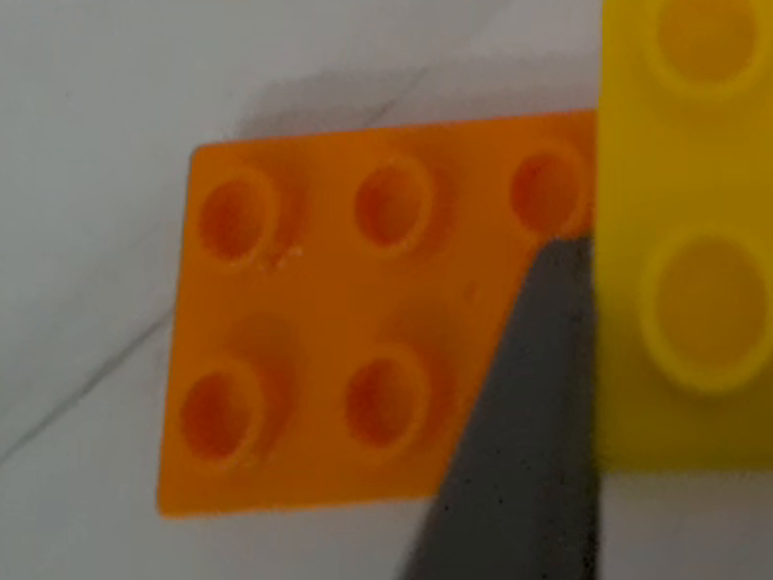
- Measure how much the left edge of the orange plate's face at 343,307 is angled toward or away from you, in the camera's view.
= Away from me by 16 degrees
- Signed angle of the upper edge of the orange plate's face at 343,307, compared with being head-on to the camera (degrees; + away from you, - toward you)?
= 0
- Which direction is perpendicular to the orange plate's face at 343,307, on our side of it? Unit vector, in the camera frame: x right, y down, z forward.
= [-0.25, -0.01, -0.97]
